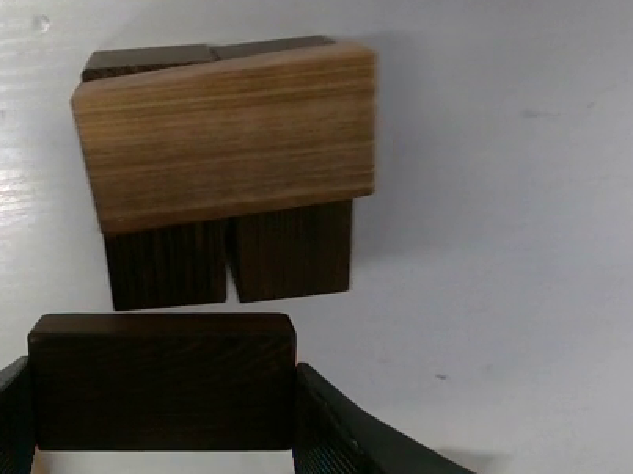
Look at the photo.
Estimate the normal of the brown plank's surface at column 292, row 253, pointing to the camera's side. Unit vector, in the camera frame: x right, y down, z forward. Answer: (0.25, 0.40, -0.88)
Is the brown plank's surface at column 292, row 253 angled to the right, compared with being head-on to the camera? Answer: Yes
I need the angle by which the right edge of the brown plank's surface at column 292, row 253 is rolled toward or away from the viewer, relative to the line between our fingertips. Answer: Away by 5°
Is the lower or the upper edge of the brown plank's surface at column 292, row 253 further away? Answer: Lower
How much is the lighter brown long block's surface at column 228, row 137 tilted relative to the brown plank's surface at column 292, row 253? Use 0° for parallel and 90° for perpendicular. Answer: 1°
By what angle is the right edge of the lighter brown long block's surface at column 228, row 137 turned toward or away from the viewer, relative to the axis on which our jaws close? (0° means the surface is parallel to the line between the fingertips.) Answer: Away by 4°
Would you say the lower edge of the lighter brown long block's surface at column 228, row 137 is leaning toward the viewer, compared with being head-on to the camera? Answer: No
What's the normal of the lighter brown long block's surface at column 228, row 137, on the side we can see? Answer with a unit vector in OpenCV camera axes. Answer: (0.23, 0.40, -0.89)
